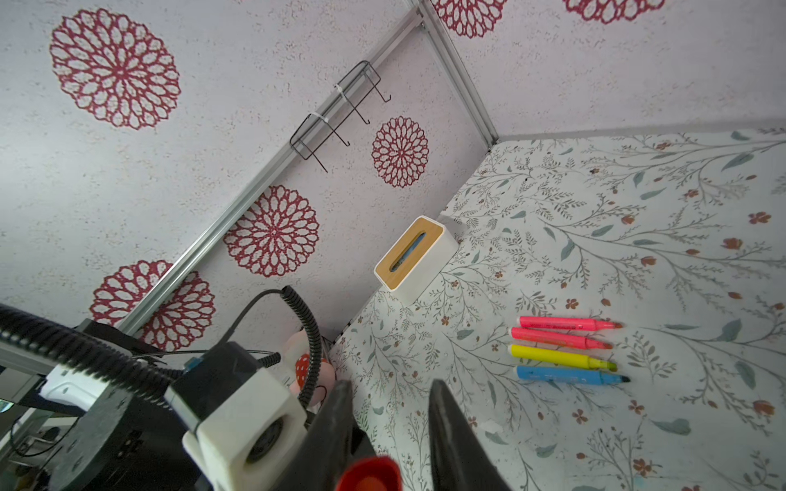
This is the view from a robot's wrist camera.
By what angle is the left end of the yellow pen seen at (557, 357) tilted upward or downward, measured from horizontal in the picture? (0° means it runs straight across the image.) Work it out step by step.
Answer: Ends: left (508, 349); right (616, 367)
Result: 10° upward
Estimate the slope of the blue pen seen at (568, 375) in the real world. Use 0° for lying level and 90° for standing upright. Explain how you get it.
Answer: Ends: right (630, 380); left (517, 371)
Axis, left to right (right, down, forward): [0.75, -0.19, -0.64]
Up: [-0.62, -0.60, -0.51]
Result: 1°
